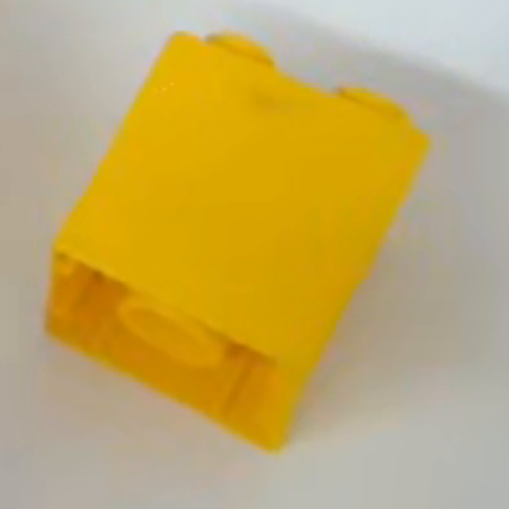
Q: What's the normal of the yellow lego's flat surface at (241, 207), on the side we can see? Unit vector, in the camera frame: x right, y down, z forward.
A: (0.14, -0.39, -0.91)
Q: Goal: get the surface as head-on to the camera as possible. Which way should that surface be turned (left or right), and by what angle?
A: Turn it 9° left
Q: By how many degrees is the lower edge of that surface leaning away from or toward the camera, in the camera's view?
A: 25° toward
